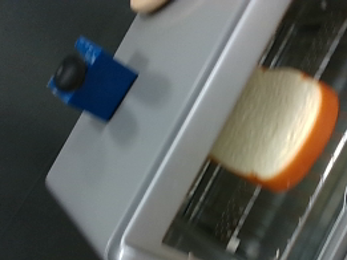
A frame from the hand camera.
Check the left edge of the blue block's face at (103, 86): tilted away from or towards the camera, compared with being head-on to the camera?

towards

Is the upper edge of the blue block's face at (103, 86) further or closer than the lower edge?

closer

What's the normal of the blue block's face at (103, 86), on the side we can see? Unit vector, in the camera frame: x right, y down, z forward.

[0.54, 0.42, -0.73]

